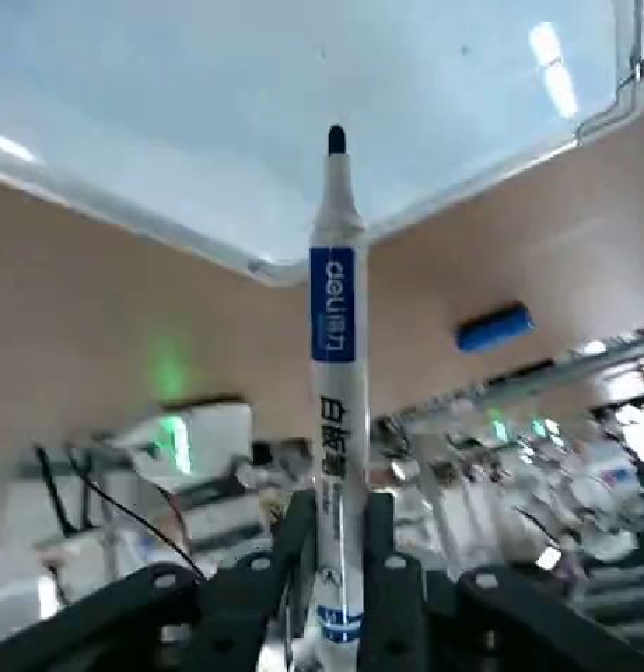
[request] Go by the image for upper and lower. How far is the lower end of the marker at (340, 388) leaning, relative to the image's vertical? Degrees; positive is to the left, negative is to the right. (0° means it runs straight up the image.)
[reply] 0
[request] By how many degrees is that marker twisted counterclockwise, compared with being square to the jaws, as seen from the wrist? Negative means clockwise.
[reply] -1
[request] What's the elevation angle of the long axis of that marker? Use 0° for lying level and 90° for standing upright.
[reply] 62°
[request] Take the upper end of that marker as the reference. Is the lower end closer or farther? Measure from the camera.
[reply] Farther
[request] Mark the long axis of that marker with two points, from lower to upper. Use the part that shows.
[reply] (342, 669) and (340, 126)
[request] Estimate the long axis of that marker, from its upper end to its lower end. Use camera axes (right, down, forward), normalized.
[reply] [0.01, 0.99, 0.13]
